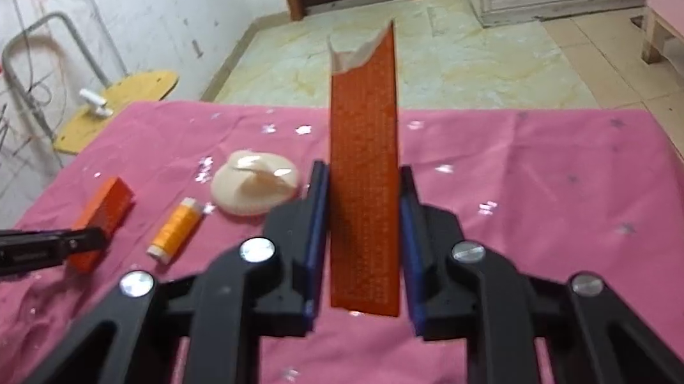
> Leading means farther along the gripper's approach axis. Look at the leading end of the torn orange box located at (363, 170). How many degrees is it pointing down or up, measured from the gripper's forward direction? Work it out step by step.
Ends: upper (362, 23); lower (364, 316)
Axis, lower to upper (right, down, forward): (0.01, -0.99, 0.11)
Fingers: (0.04, -0.51, 0.86)
Result: up by 54°
